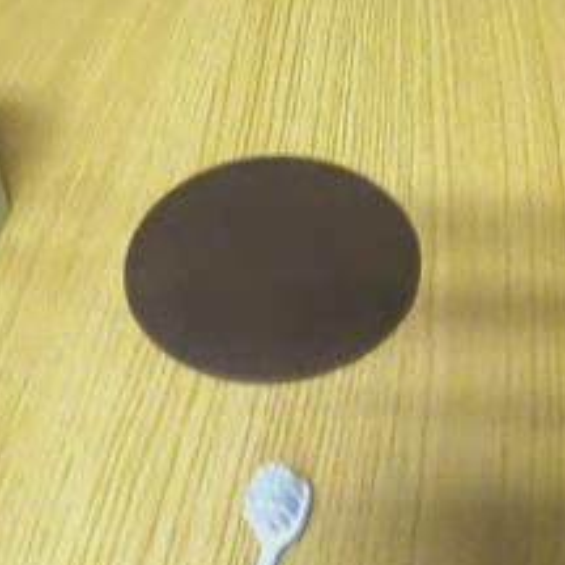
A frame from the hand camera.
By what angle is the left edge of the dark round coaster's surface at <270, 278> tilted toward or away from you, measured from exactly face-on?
5° away.
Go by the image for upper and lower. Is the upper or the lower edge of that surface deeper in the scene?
Upper.
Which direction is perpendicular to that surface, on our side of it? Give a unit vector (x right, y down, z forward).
x=-0.05, y=-0.58, z=-0.82
